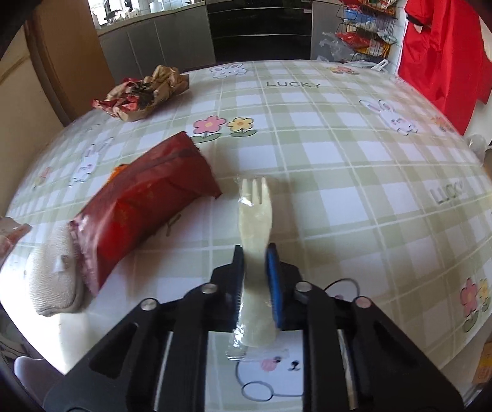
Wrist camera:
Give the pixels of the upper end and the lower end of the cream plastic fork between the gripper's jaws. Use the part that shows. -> column 254, row 177 and column 256, row 346
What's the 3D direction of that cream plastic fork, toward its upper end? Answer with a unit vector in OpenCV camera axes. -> (0.02, -0.88, 0.48)
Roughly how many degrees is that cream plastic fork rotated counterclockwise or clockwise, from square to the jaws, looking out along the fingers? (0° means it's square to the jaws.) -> 0 degrees
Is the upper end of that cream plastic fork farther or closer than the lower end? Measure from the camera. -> Farther
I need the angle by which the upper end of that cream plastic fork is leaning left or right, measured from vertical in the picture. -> 0 degrees
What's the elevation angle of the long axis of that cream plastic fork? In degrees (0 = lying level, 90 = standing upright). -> 3 degrees
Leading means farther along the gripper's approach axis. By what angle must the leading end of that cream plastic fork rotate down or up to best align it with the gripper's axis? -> Turn it down by 46 degrees
